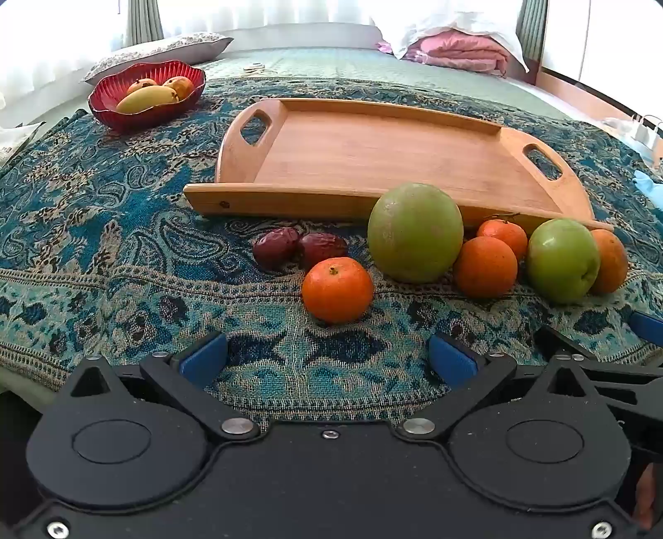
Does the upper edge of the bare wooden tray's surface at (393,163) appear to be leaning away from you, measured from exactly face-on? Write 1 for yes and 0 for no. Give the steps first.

Normal (right, down, forward): x=0.04, y=-0.70, z=-0.72
Result: 1

